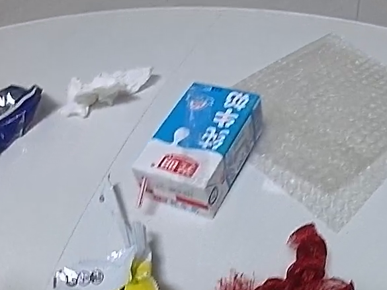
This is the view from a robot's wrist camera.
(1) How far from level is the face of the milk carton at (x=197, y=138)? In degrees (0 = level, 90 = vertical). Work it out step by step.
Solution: Normal (right, down, forward): (-0.18, -0.68, -0.71)
Up: (-0.14, -0.74, -0.66)
Result: 5°
